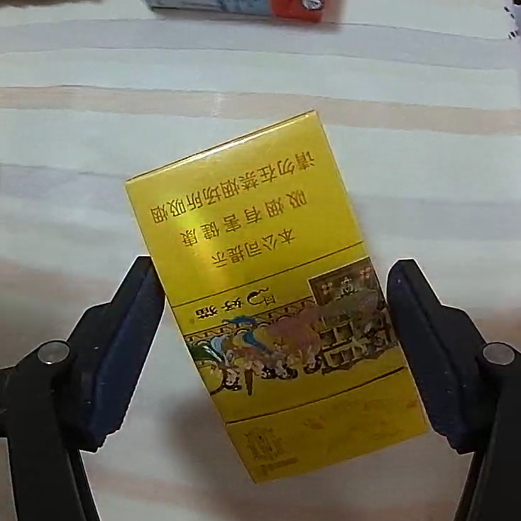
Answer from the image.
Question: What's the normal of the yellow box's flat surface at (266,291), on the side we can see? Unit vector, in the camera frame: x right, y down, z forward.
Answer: [-0.03, 0.09, -1.00]

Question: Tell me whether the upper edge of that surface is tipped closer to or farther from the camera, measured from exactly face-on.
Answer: closer

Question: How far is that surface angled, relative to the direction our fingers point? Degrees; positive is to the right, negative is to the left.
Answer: 0

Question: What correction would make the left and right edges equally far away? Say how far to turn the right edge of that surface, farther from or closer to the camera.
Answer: turn it 1° farther from the camera

